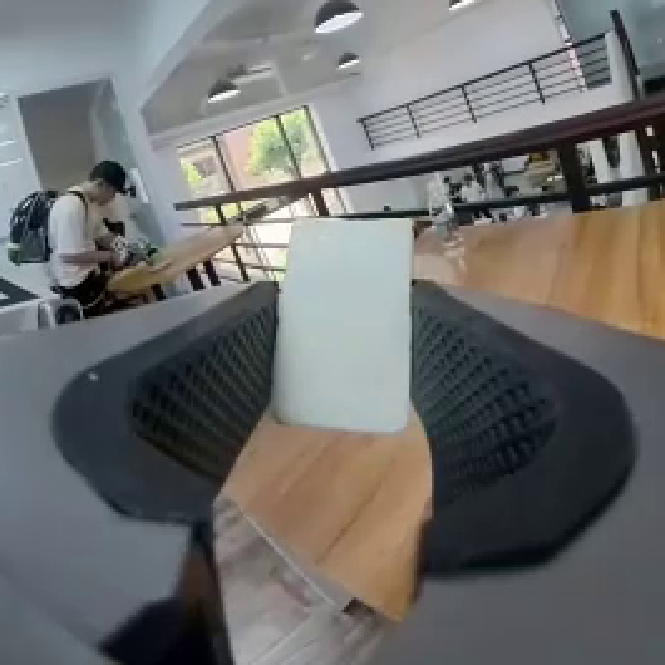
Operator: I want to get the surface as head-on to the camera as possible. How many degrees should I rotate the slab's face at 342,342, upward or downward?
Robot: turn it upward by 11°
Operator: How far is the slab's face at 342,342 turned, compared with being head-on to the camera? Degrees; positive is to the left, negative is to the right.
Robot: 6
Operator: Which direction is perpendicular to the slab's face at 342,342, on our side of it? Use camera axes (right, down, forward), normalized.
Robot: (-0.12, 0.17, -0.98)
